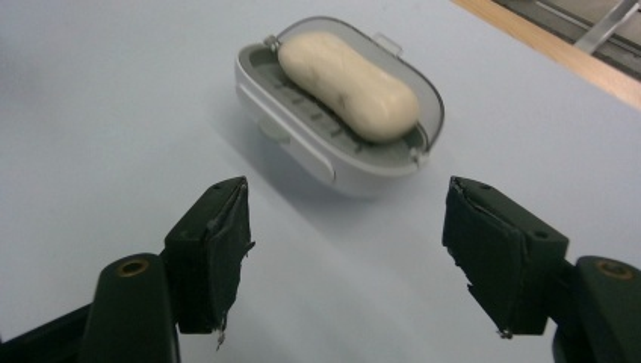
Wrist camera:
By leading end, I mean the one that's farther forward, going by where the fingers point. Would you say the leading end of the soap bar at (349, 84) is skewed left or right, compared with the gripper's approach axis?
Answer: left
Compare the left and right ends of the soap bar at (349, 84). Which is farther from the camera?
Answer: left
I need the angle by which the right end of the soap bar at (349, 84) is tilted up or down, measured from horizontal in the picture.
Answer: 36° down
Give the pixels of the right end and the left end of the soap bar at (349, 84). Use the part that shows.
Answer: (411, 129) and (284, 38)
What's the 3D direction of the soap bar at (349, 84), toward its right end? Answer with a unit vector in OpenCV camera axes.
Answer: [0.71, 0.63, -0.32]
